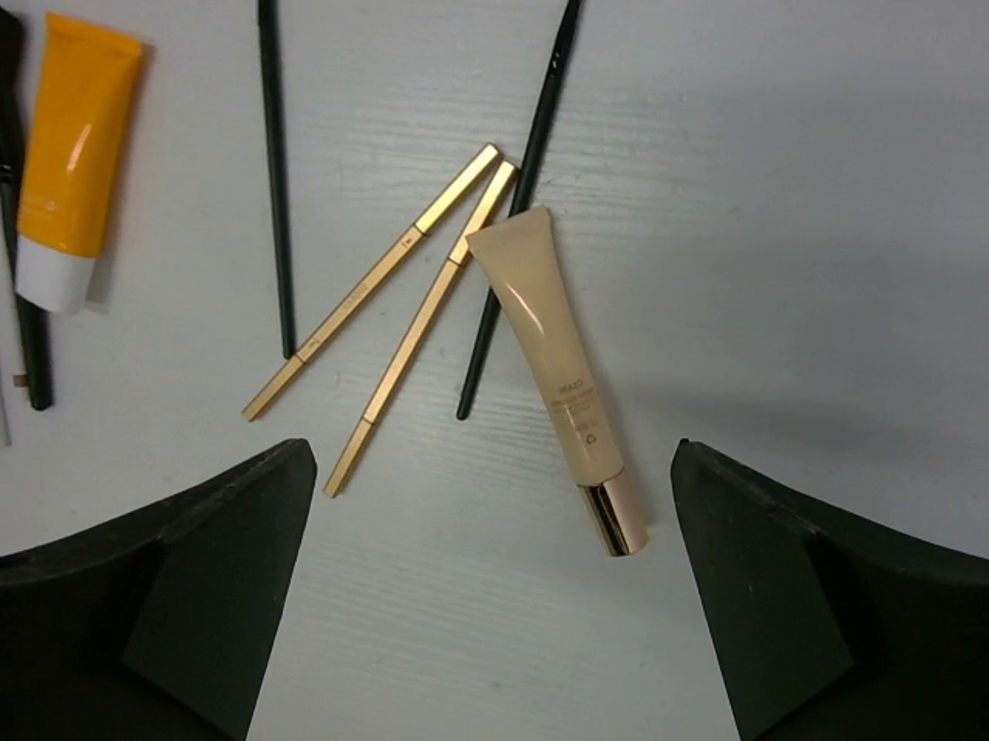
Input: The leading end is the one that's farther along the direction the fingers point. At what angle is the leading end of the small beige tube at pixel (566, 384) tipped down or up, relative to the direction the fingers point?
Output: up by 41°
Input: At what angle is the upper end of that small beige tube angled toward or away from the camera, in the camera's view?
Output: toward by 4°
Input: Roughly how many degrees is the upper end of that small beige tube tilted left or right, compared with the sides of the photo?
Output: left by 21°
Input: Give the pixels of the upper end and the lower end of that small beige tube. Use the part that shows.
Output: (503, 220) and (630, 553)
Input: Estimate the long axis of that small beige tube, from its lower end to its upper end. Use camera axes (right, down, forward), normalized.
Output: (-0.36, -0.93, 0.00)
